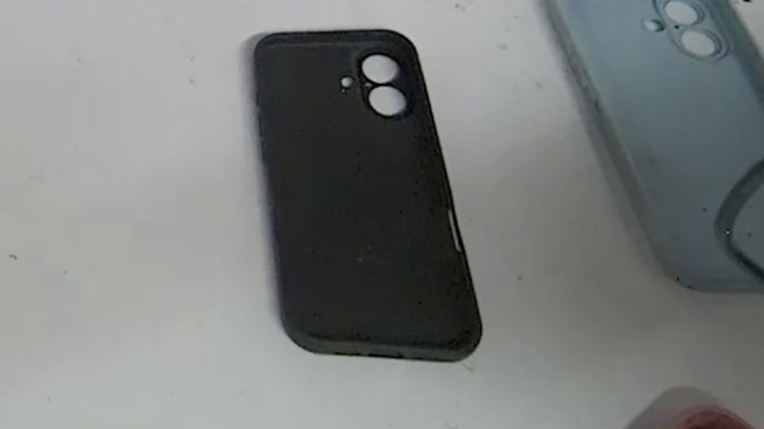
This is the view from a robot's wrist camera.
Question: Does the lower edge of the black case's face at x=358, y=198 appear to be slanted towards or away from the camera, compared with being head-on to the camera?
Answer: towards the camera

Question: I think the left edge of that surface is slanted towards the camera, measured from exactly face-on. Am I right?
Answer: yes

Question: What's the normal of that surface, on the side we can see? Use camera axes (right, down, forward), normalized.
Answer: (0.21, -0.52, -0.83)

